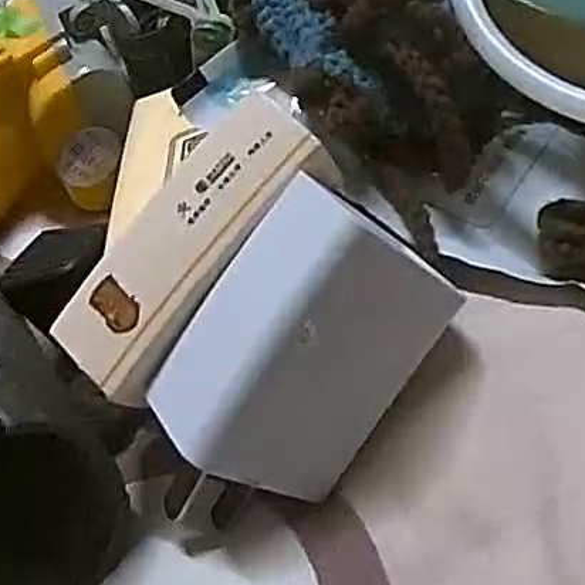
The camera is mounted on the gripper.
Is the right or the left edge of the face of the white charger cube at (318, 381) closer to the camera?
Left
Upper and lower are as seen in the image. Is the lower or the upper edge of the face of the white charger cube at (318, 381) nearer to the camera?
Upper
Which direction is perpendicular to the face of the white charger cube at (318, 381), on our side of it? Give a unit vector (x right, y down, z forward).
x=0.42, y=0.42, z=-0.80
